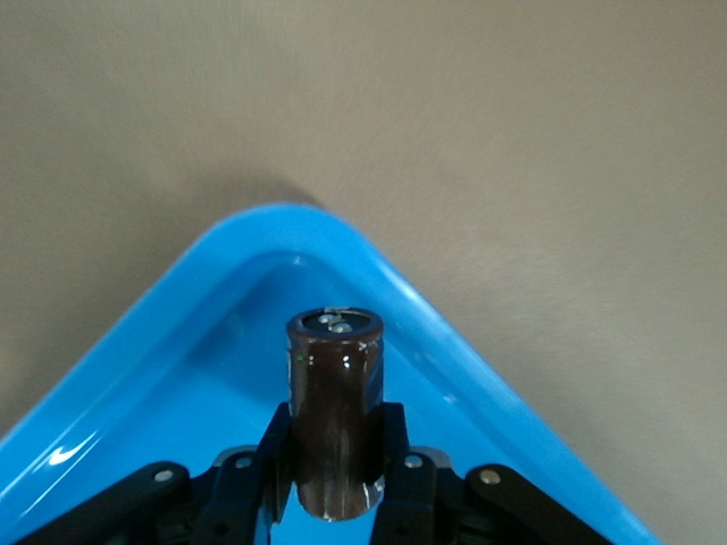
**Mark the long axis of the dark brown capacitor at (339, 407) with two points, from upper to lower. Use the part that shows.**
(336, 308) and (341, 520)

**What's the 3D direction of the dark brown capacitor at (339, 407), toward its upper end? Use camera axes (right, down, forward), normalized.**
[-0.01, -0.97, -0.24]

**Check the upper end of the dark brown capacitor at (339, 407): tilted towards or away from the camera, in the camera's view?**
Towards the camera

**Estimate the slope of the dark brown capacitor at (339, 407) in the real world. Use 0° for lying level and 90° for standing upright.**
0°

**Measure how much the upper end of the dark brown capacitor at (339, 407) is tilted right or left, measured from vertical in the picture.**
Left by 1°

